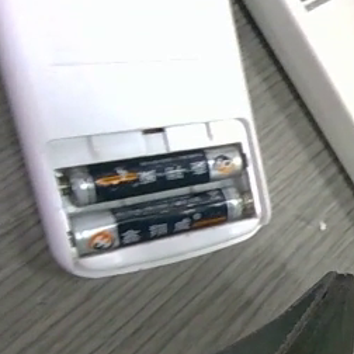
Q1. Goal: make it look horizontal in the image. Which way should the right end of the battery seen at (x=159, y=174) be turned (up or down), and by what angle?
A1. Turn it down by 10°.

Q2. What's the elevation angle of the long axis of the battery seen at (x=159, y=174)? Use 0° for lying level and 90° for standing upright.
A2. 2°.

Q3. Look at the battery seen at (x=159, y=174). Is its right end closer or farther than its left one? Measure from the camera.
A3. Farther.

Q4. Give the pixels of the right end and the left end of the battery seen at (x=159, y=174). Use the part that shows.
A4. (x=244, y=158) and (x=64, y=191)

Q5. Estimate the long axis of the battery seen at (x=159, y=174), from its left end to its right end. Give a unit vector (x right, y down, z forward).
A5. [0.93, -0.20, 0.30]

